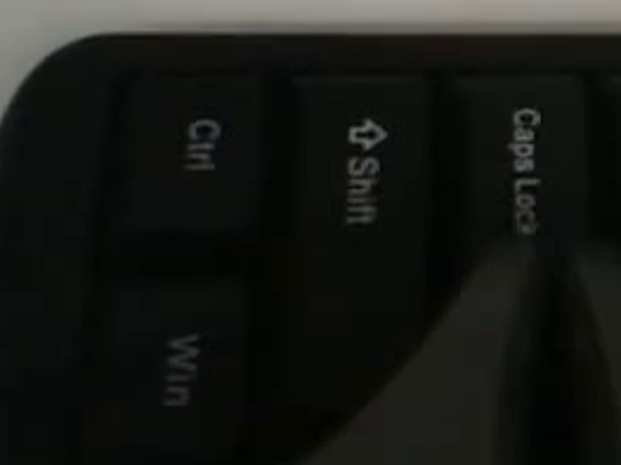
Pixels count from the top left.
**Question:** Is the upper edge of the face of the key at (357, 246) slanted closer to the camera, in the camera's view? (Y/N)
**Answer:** N

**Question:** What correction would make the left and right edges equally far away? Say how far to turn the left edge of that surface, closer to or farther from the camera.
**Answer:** turn it closer to the camera by 5°

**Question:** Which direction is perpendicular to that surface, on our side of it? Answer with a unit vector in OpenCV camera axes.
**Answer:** (-0.12, -0.26, -0.96)

